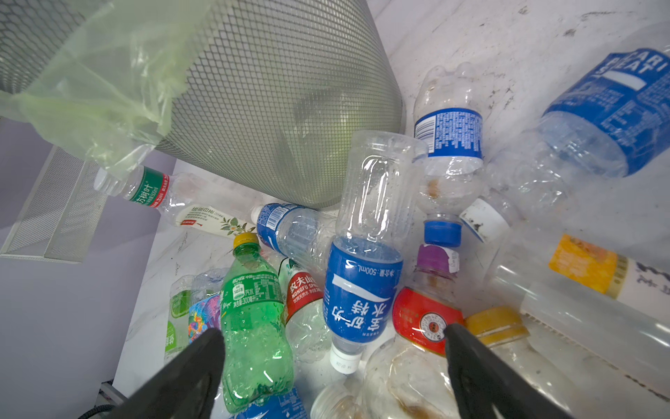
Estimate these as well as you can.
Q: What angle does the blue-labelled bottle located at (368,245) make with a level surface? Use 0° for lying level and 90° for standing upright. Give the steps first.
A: Ends: upper (391,132); lower (342,372)
Axis, lower to upper (right, down, forward): [0.20, -0.98, -0.09]
Up: [-0.55, -0.29, -0.79]
Result: 14 degrees
